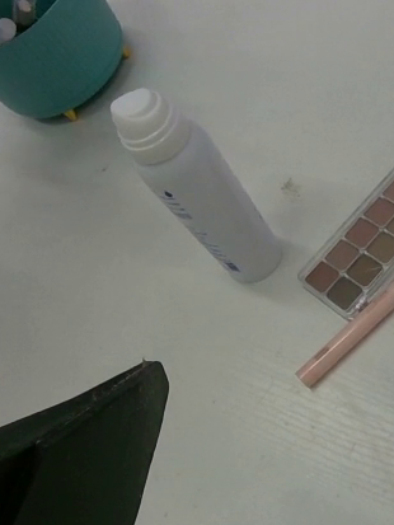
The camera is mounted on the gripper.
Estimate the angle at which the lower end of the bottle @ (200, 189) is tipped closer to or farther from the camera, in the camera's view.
Farther by 42°.

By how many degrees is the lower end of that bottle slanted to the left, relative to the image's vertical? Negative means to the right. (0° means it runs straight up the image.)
-38

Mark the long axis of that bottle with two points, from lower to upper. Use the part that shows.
(268, 276) and (125, 92)

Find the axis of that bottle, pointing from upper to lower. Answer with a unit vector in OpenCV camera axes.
(0.48, 0.51, 0.71)

